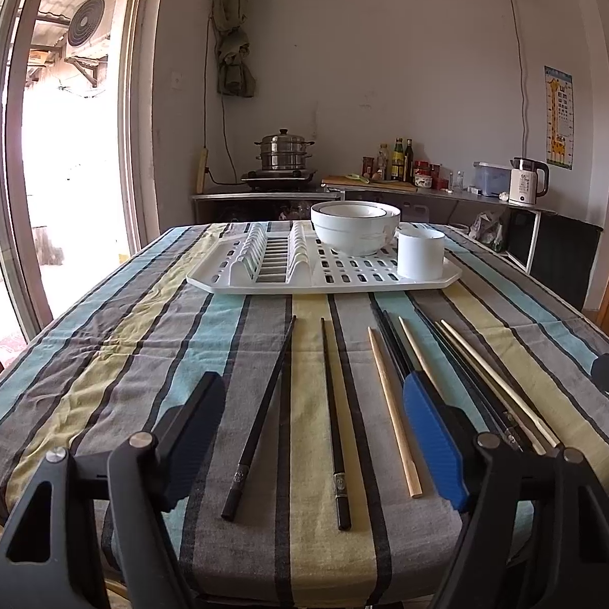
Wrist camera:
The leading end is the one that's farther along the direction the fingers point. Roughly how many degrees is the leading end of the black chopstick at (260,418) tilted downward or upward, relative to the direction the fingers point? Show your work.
Ends: upper (295,316); lower (226,520)
Axis, lower to upper (right, down, forward): [0.14, -0.44, 0.89]
Fingers: [0.01, -0.30, 0.95]
Result: up by 9 degrees
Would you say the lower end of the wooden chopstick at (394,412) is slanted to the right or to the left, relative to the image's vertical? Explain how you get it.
Ends: lower (416,497); upper (369,327)
Result: right
